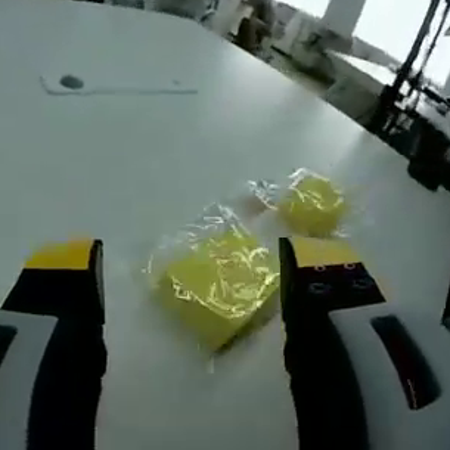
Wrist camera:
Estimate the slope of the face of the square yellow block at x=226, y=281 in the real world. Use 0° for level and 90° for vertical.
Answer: 1°
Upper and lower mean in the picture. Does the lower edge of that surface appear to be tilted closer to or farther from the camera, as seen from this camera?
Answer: closer
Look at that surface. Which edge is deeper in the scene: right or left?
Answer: right
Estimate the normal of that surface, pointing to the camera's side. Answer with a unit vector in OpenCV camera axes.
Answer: (0.39, -0.64, -0.66)
